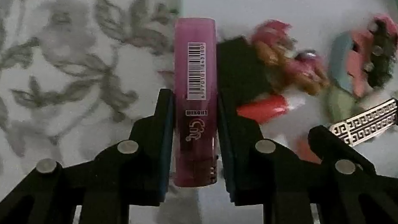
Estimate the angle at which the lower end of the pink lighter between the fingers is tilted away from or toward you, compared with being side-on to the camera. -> away by 4 deg
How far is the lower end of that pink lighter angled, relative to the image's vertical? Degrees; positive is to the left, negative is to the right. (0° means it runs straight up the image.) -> 0
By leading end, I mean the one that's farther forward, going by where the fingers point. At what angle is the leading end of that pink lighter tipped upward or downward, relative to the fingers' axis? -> up by 62 deg
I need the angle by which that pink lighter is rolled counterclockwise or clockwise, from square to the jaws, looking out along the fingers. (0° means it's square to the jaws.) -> 0 deg
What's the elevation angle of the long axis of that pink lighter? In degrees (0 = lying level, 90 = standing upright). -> 11 deg
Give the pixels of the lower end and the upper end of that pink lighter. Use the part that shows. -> (195, 186) and (197, 17)
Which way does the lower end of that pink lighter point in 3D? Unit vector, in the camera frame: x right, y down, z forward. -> (-0.01, 1.00, 0.09)
